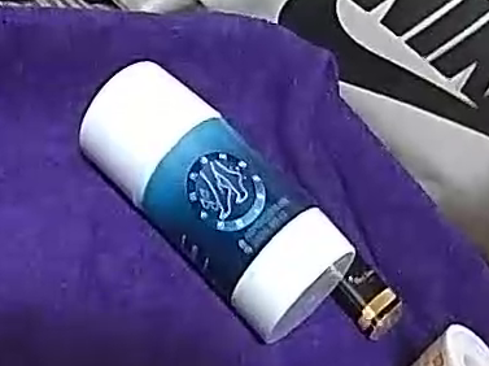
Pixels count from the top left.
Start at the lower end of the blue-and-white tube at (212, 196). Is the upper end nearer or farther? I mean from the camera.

farther

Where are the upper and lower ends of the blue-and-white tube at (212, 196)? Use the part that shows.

(99, 89) and (316, 313)

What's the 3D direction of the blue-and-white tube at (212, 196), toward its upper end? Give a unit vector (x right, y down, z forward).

x=-0.69, y=-0.66, z=0.29

